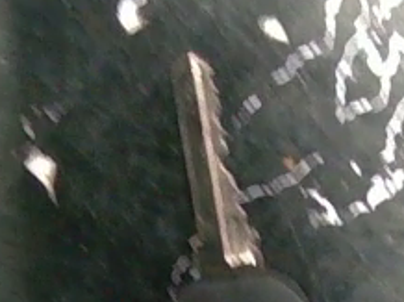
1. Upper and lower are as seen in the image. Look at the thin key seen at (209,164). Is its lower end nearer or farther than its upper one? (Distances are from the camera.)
Farther
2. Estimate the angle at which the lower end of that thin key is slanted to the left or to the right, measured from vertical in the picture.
10 degrees right
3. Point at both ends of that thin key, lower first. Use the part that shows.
(228,271) and (188,53)
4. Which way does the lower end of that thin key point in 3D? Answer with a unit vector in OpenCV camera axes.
x=0.17, y=0.93, z=0.32
